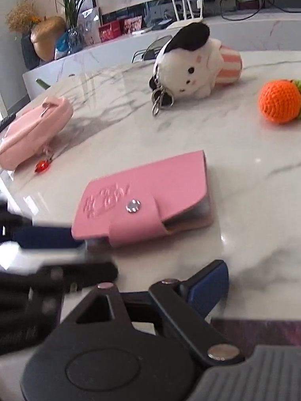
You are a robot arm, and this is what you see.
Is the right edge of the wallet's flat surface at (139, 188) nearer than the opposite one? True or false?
True.
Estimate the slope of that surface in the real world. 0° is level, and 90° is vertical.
1°.
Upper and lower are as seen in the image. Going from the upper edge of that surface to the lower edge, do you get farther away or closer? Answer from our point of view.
Closer.
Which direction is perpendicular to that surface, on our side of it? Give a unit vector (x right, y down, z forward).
(-0.33, -0.72, -0.61)
